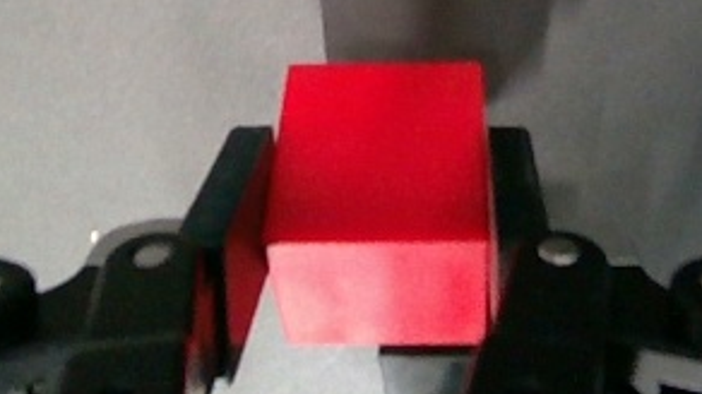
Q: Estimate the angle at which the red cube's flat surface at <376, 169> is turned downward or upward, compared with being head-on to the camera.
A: 31 degrees up
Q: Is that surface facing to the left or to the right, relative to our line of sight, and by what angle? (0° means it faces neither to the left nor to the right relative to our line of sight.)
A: 5 degrees left
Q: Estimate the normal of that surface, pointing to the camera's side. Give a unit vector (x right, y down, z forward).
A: [-0.09, -0.49, -0.87]
